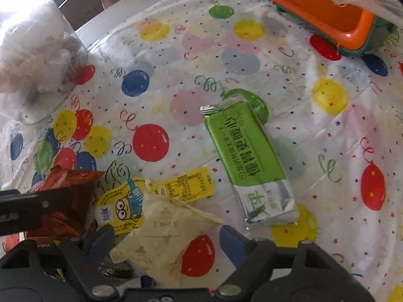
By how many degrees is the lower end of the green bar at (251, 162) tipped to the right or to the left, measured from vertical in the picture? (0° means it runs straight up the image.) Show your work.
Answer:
Ends: lower (279, 229); upper (217, 97)
Result: To the right by 25°.
